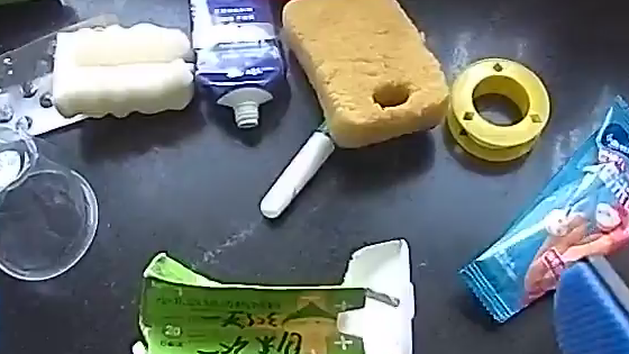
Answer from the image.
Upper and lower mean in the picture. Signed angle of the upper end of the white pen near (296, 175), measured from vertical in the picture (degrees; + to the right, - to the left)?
38
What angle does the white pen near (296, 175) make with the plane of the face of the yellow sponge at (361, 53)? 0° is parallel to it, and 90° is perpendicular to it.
10 deg
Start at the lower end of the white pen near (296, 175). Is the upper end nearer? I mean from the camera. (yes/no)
no
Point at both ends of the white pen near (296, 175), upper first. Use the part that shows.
(328, 134) and (264, 217)
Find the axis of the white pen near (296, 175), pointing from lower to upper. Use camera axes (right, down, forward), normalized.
x=0.59, y=-0.76, z=0.28
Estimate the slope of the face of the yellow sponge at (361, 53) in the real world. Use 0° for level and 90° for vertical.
7 deg
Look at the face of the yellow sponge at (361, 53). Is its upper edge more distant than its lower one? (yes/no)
yes
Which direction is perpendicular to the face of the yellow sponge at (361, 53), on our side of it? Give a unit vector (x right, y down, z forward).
x=-0.03, y=-0.55, z=-0.83
